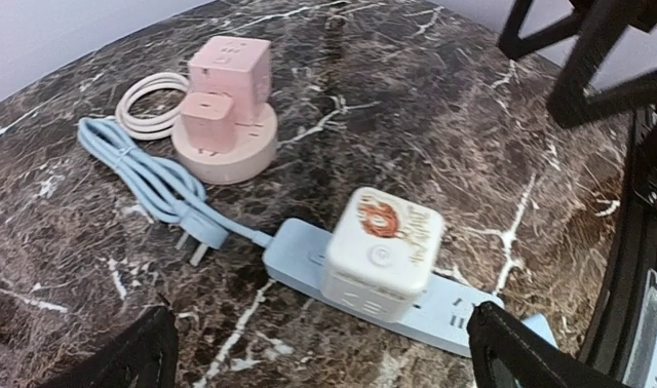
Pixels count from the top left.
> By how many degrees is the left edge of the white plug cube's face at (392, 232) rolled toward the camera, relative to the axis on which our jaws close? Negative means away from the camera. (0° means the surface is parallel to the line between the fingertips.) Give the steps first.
Normal (right, down, forward): [0.07, -0.60, -0.80]
Line between the fingertips: [1.00, -0.02, 0.01]
Result: 4
